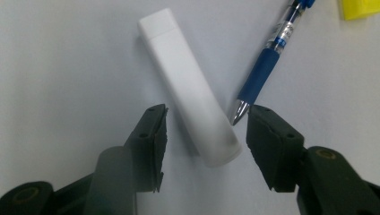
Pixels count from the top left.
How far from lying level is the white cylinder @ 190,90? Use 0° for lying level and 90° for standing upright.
3 degrees.
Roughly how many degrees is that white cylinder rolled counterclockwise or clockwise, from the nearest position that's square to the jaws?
Counterclockwise by 26 degrees.
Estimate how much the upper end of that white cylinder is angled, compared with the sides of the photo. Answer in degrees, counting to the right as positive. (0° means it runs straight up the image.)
-25
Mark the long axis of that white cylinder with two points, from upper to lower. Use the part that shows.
154,12 and 224,164
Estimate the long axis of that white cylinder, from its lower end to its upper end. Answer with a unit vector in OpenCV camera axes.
(-0.42, -0.91, -0.04)
